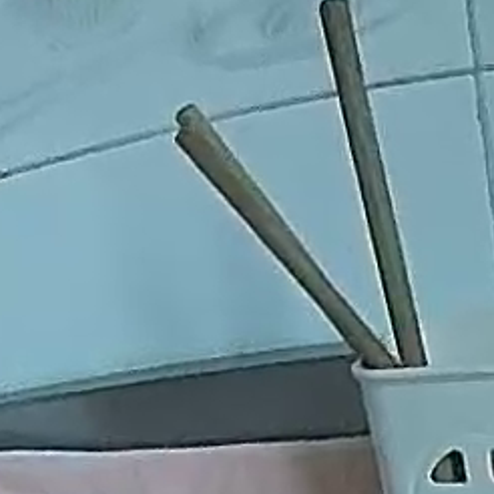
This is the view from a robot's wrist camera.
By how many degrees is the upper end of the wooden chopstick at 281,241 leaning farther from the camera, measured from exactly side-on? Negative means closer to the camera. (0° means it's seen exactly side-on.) -12
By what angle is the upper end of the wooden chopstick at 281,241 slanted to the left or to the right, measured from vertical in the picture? left by 39 degrees
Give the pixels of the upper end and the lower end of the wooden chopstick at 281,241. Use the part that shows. 174,112 and 387,371
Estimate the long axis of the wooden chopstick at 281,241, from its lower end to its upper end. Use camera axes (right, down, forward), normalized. x=-0.62, y=-0.76, z=-0.19
